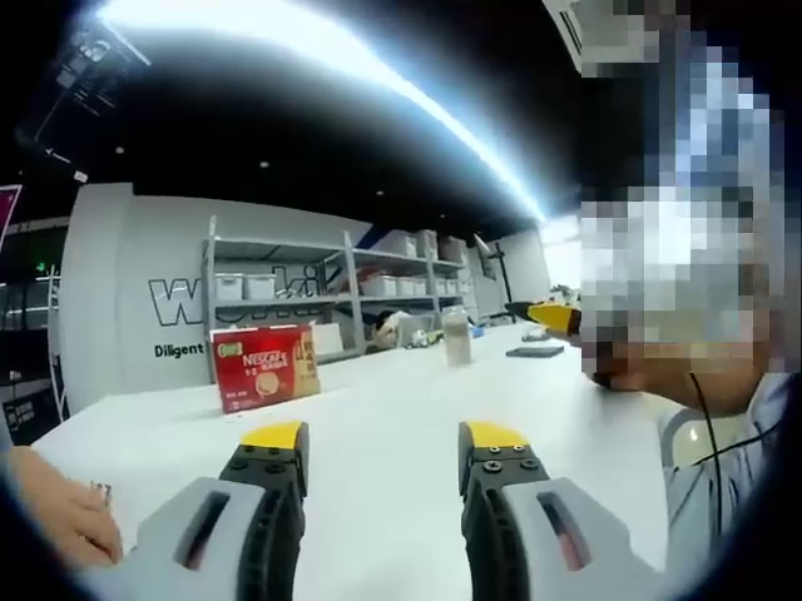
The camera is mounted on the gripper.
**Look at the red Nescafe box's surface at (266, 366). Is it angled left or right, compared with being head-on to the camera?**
Right.

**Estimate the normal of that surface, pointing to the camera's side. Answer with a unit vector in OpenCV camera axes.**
x=0.73, y=-0.15, z=-0.67

